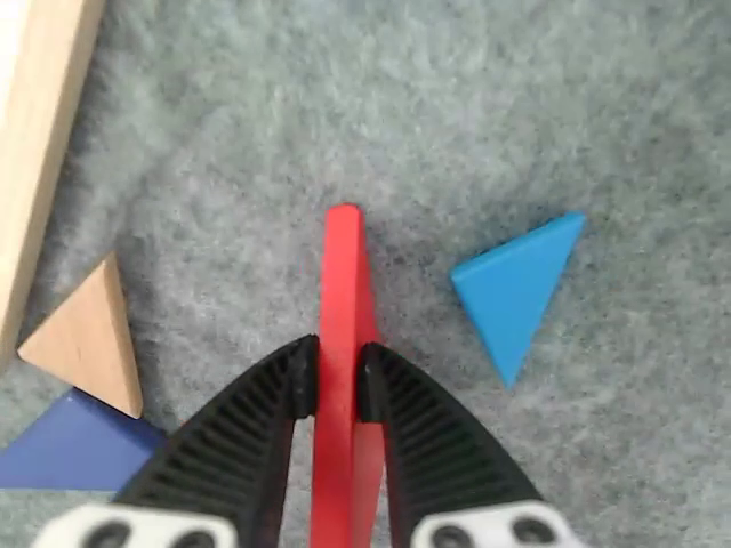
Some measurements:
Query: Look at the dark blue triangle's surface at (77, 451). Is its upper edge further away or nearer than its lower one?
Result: nearer
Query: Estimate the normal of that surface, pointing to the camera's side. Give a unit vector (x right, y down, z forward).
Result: x=-0.01, y=0.36, z=-0.93
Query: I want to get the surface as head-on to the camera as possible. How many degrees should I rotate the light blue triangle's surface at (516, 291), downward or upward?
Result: turn it up by 21 deg
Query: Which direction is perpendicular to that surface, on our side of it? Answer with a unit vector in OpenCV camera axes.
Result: x=0.01, y=0.31, z=-0.95
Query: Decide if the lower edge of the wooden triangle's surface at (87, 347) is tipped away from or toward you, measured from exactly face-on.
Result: away
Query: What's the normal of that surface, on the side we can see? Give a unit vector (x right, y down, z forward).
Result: x=0.07, y=0.41, z=-0.91
